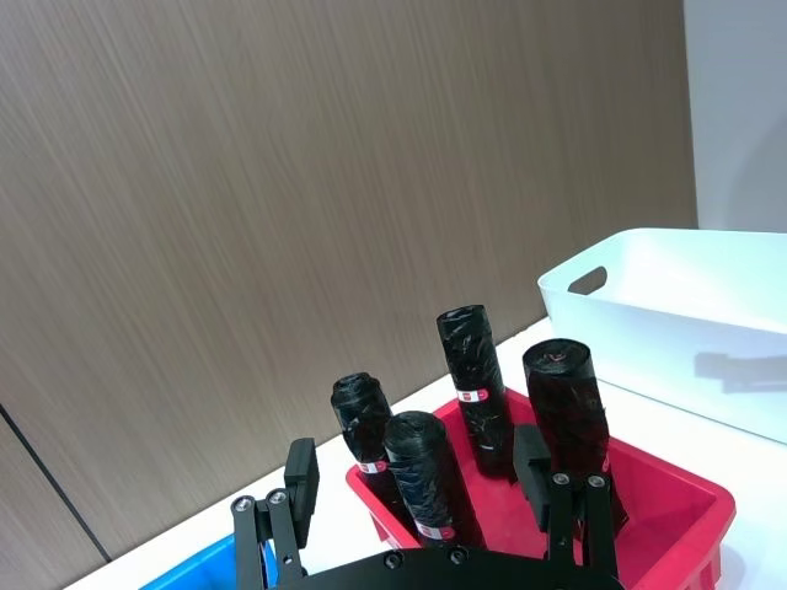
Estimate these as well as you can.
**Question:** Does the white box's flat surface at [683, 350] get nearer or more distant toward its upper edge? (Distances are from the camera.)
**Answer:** Nearer.

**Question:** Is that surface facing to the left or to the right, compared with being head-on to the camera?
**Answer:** Left.

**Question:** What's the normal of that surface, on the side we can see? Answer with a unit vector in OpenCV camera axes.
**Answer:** (-0.80, 0.49, -0.36)

